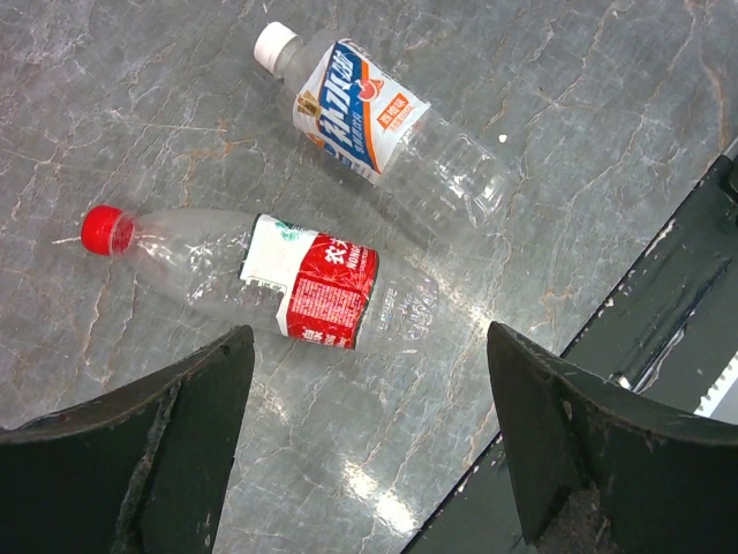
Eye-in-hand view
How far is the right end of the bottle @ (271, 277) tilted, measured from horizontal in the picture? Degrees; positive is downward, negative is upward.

17

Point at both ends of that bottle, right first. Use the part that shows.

(431, 326) and (84, 220)

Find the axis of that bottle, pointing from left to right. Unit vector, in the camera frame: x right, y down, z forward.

[0.96, 0.29, 0.00]

